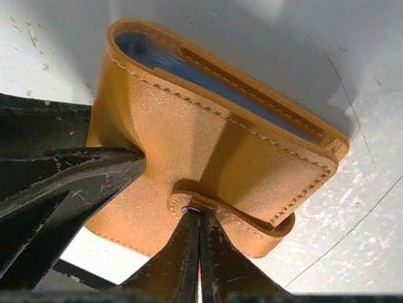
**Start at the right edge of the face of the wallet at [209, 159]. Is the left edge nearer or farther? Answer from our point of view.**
farther

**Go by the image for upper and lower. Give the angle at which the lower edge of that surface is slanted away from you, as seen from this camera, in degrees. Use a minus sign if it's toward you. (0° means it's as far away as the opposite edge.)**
46

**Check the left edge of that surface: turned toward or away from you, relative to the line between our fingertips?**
away

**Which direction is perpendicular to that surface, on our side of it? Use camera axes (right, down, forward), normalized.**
[-0.32, 0.67, -0.66]

